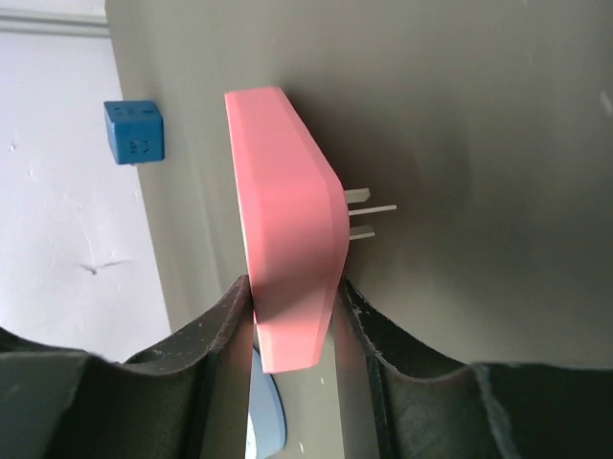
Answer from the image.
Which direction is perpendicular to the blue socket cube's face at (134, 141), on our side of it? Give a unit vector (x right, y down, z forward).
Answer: [0.47, 0.62, -0.63]
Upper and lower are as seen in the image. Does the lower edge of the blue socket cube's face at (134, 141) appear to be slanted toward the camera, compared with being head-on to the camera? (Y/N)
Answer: N
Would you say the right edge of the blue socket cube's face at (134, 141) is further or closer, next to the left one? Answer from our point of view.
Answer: Further.
